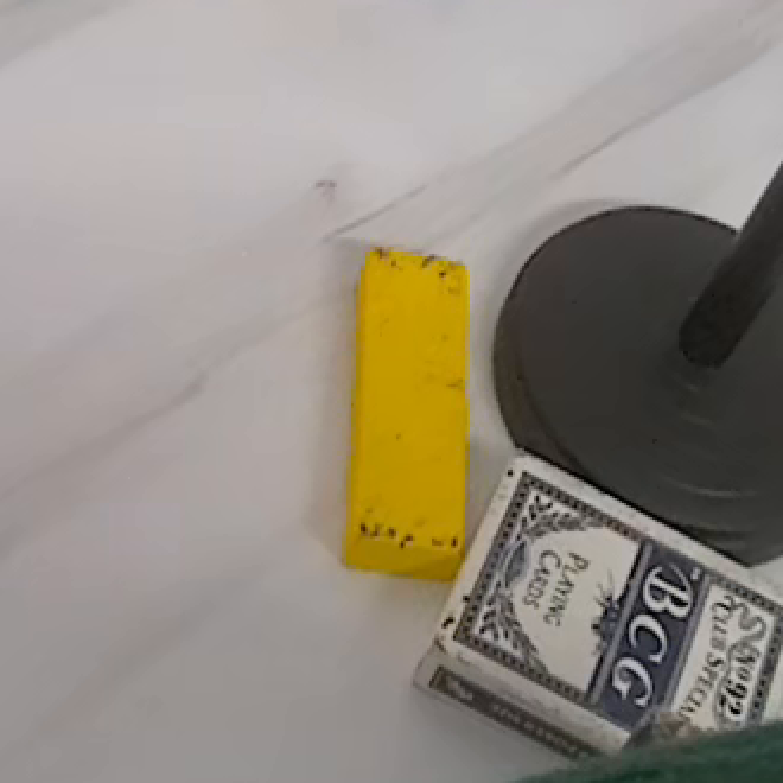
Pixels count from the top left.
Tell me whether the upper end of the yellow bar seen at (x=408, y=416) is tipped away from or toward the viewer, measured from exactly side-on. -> away
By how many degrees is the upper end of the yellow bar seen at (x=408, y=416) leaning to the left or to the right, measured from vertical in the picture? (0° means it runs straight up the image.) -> right by 2°
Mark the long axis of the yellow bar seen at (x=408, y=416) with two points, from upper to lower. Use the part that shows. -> (x=415, y=251) and (x=401, y=579)
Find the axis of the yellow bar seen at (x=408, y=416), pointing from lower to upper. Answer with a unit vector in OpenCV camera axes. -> [0.04, -0.82, 0.57]
